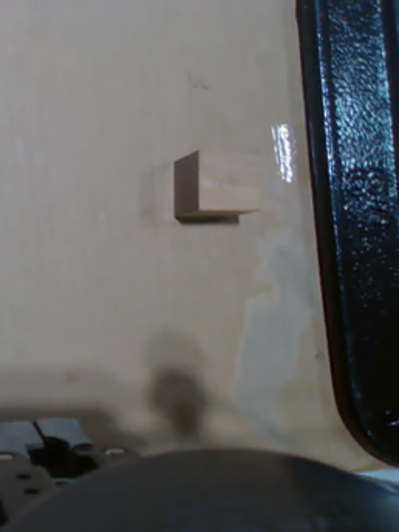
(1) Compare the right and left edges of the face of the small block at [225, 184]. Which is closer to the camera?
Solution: The left edge
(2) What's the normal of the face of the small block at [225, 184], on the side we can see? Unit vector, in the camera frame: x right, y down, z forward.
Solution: (0.44, -0.02, -0.90)
